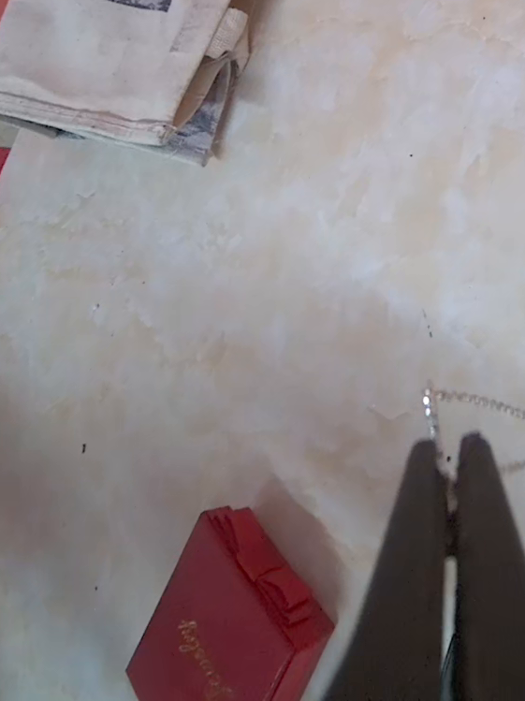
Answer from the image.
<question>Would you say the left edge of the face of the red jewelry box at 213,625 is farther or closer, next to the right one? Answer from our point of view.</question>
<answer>Farther</answer>
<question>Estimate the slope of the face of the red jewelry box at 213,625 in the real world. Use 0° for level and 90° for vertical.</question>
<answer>1°</answer>
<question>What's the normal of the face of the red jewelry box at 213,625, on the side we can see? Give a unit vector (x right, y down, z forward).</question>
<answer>(-0.71, -0.03, -0.70)</answer>
